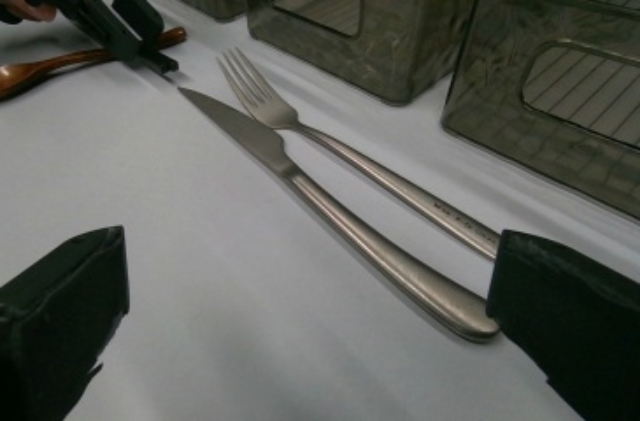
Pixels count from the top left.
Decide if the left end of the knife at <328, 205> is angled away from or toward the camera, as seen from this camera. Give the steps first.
Ends: left <186, 80>; right <485, 344>
Axis, right to left (right, down, forward): x=-0.65, y=-0.59, z=0.48
Result: away from the camera

